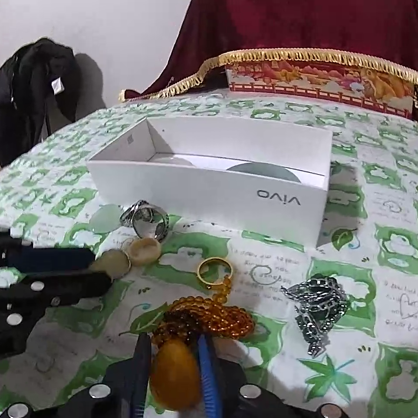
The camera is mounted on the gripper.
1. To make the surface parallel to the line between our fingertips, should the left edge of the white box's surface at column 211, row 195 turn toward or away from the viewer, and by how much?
Turn it 30° toward the viewer
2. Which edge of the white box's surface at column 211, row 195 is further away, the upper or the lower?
Lower
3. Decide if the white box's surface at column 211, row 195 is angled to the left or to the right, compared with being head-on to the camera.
Left
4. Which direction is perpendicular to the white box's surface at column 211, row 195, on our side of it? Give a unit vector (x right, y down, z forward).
x=-0.42, y=0.59, z=-0.69
